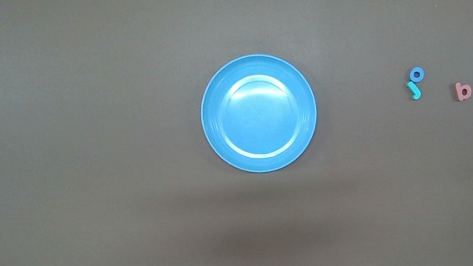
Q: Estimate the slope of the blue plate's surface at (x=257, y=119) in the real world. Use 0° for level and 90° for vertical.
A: 2°
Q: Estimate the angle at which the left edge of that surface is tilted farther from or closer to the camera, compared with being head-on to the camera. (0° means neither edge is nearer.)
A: 0°
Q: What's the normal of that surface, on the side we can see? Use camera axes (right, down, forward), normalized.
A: [-0.06, 0.02, -1.00]
